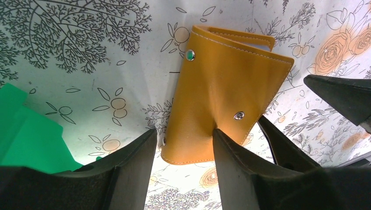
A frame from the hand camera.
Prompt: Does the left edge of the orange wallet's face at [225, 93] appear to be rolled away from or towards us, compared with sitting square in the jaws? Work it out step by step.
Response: Normal (right, down, forward): [0.26, 0.55, -0.80]
Line between the fingertips: [1.00, 0.00, 0.00]
Result: Towards.

